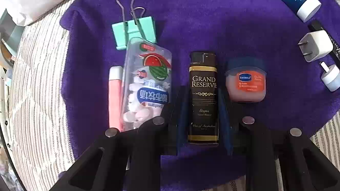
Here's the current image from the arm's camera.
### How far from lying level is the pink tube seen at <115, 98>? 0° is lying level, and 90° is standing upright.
0°

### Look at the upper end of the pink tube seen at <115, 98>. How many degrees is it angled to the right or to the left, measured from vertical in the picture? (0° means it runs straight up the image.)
0°

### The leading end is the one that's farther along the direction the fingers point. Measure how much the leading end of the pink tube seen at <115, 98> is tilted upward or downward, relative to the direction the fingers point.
48° up

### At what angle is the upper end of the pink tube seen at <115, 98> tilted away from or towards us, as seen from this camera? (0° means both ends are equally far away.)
11° away

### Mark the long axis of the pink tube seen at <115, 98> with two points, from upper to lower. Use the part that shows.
<116, 65> and <116, 130>

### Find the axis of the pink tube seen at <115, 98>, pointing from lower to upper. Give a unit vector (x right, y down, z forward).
(-0.08, -0.98, 0.20)

